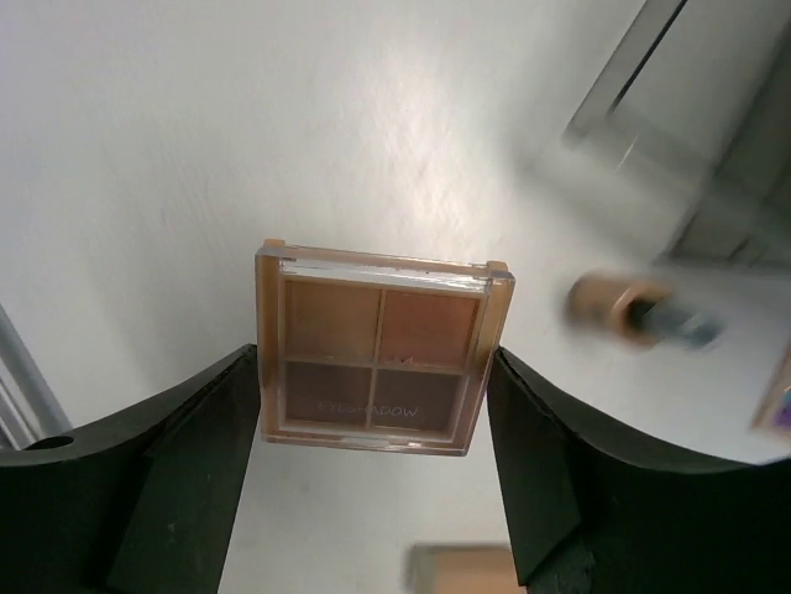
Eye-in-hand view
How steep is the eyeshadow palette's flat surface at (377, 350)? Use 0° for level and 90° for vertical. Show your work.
Normal (right, down, forward): x=0.01, y=0.47, z=-0.88
Up: x=0.09, y=0.12, z=-0.99
Result: 21 degrees.
